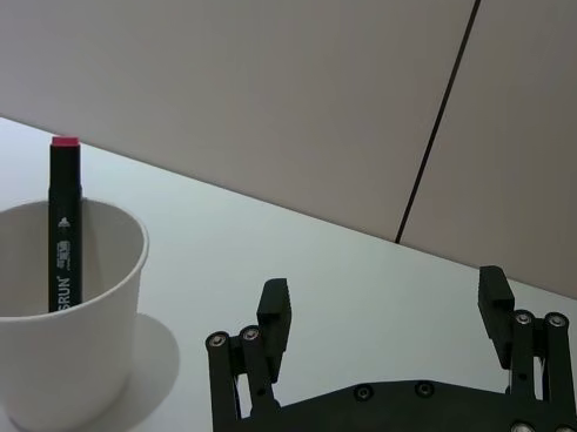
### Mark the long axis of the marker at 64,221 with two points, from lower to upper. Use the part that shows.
63,309 and 65,136

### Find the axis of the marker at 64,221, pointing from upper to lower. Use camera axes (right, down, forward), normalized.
(-0.01, 0.99, 0.16)

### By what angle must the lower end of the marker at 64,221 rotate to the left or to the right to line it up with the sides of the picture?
Turn it to the right by 1 deg.

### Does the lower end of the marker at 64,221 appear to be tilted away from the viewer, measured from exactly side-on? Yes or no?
Yes.

